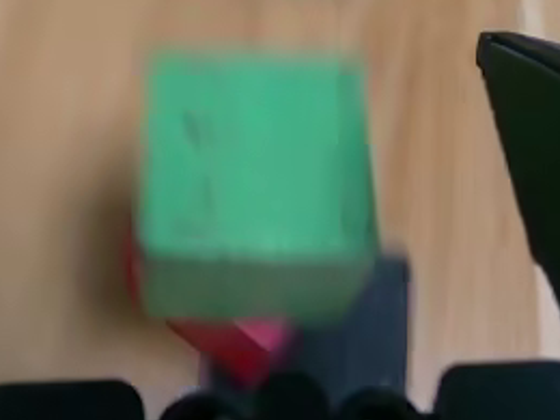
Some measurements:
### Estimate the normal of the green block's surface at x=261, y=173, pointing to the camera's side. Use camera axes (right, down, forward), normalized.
(0.16, -0.35, -0.92)

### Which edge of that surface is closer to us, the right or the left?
the left edge

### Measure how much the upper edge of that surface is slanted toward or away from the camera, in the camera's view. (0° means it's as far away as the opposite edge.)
23° away from the camera

